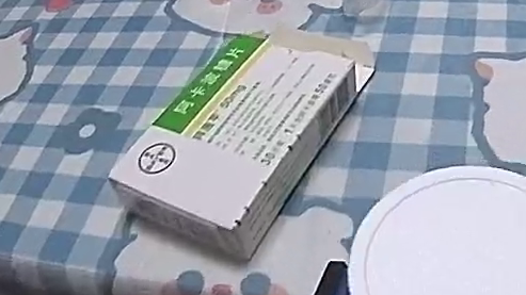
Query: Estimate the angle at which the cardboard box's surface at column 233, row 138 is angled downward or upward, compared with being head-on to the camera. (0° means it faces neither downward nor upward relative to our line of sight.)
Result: Up by 45°
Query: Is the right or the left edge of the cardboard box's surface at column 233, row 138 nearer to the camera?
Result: Right
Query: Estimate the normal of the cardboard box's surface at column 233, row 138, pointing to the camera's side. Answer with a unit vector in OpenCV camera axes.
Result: x=-0.19, y=-0.68, z=-0.71
